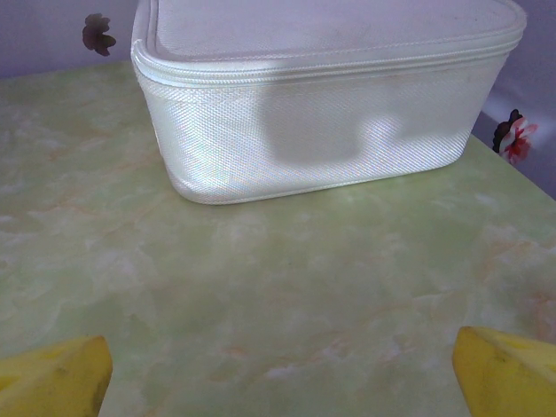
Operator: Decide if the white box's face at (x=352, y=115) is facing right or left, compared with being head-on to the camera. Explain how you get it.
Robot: Normal (right, down, forward): x=0.24, y=0.69, z=-0.68
Result: right
